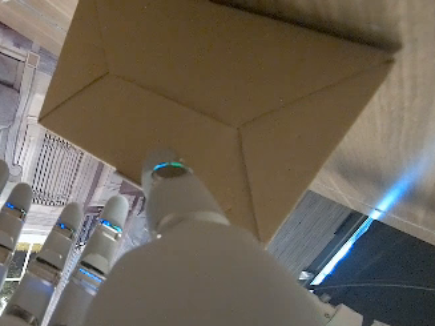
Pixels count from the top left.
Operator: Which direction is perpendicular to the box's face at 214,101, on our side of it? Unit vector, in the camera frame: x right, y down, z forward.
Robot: [-0.02, -0.08, -1.00]
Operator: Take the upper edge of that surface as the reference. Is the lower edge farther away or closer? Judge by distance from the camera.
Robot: closer
